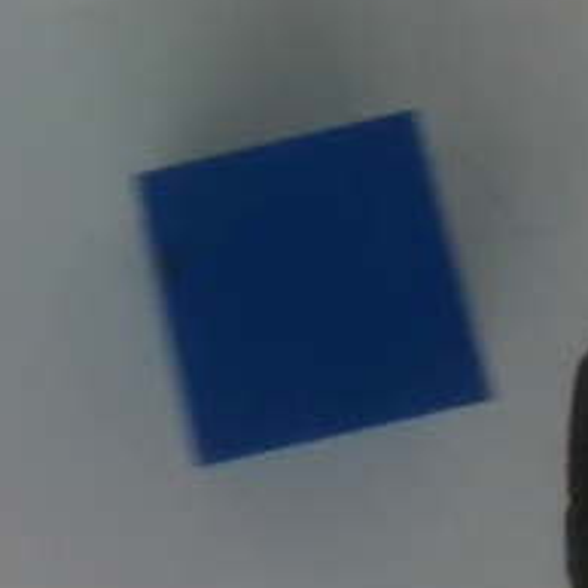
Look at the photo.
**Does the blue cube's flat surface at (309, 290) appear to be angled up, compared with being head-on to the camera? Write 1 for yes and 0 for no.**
1

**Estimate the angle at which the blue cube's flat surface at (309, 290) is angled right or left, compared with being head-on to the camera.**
Right by 3 degrees.

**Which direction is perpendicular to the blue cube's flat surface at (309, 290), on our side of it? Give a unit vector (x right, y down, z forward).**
x=0.05, y=-0.17, z=-0.98

